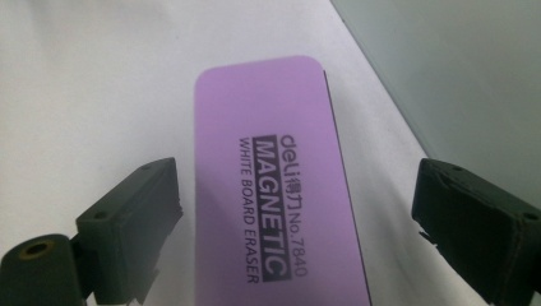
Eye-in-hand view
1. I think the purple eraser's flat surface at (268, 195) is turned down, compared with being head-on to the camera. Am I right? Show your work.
Normal (right, down, forward): [-0.11, -0.34, -0.93]
Result: No
